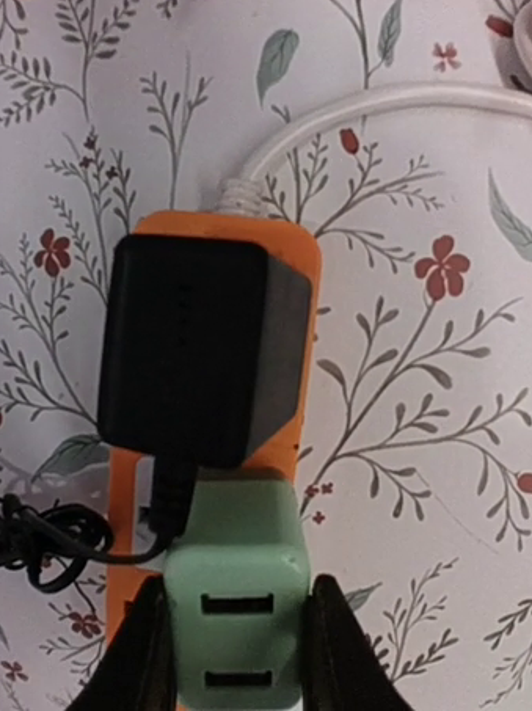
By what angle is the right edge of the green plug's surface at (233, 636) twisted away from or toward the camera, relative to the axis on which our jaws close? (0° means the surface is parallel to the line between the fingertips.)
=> 0 deg
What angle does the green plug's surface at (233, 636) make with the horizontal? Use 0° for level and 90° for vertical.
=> 5 deg
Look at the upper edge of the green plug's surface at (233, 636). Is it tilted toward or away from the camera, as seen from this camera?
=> Toward the camera
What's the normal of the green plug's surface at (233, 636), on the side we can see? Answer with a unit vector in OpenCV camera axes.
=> [0.05, 0.14, -0.99]
